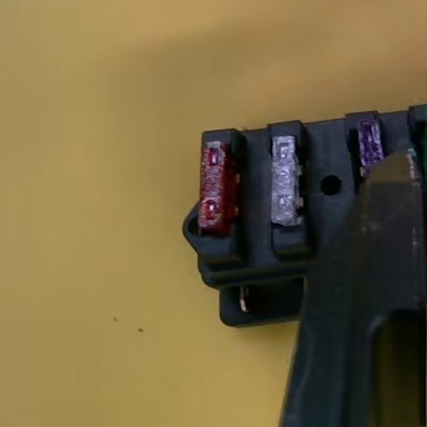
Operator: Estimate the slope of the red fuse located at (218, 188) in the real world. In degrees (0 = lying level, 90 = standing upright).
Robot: 4°.
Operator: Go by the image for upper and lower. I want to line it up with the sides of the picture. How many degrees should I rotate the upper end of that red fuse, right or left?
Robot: Turn it 1° left.
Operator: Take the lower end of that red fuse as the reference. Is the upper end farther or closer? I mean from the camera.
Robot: Farther.
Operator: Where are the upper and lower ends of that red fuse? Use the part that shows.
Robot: (219, 141) and (217, 237)
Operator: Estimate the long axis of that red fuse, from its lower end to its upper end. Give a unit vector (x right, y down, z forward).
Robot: [-0.01, -0.95, 0.32]
